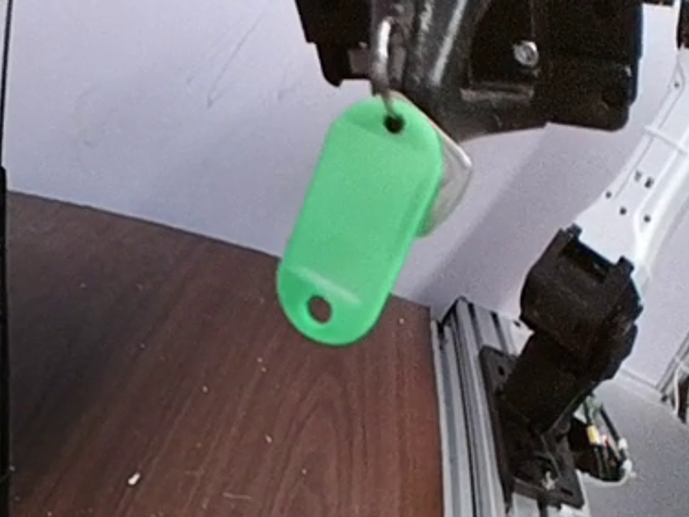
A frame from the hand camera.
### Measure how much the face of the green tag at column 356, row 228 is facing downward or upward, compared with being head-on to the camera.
3 degrees downward

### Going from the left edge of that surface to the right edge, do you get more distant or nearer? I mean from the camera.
nearer

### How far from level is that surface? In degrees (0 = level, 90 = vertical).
85 degrees

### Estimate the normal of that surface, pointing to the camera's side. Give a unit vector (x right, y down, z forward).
x=-0.43, y=0.09, z=-0.90

